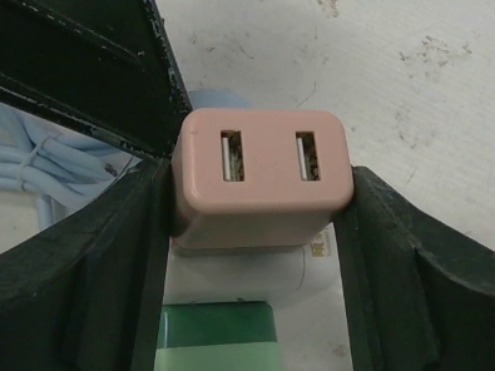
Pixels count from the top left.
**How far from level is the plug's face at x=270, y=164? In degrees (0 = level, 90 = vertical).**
18 degrees

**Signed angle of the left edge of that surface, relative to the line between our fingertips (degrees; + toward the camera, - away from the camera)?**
11

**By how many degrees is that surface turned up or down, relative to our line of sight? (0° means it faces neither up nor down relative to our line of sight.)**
21 degrees up

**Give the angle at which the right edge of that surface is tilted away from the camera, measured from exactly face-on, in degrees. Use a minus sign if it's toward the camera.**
12

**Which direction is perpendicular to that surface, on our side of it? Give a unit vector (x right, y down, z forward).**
x=0.16, y=-0.31, z=-0.94

